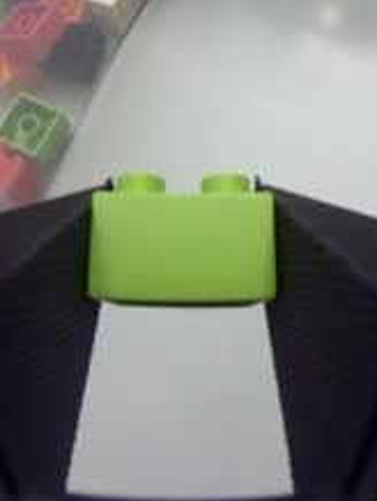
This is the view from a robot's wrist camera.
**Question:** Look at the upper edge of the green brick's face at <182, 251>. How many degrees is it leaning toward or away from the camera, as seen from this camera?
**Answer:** 1 deg toward the camera

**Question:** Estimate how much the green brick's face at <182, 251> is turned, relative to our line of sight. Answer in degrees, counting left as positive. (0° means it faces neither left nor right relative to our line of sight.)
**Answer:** 1

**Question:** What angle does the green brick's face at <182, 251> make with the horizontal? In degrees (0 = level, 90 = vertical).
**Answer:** 17 deg

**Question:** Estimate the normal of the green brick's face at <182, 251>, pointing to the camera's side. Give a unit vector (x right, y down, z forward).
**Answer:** (0.00, 0.02, -1.00)

